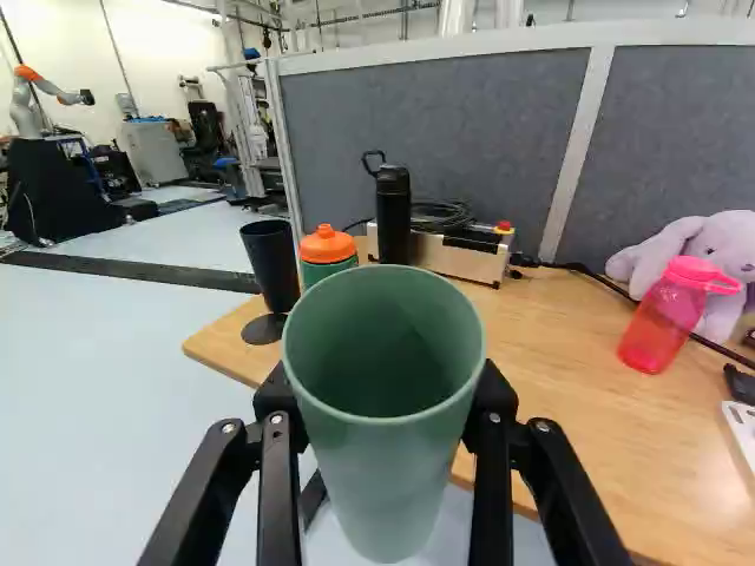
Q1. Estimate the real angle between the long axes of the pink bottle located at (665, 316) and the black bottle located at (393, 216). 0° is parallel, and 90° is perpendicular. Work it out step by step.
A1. Ends: upper (699, 258); lower (634, 369)
Axis, lower to upper (right, down, forward): x=0.00, y=-0.89, z=-0.46
Other ends: upper (390, 162); lower (396, 265)
Other axis, lower to upper: x=-0.08, y=-0.89, z=-0.45
Result: 5 deg.

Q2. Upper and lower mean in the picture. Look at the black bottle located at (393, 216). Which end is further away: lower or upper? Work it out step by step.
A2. Ends: upper (390, 162); lower (396, 265)
Axis, lower to upper (right, down, forward): x=-0.08, y=-0.89, z=-0.45
Result: Lower.

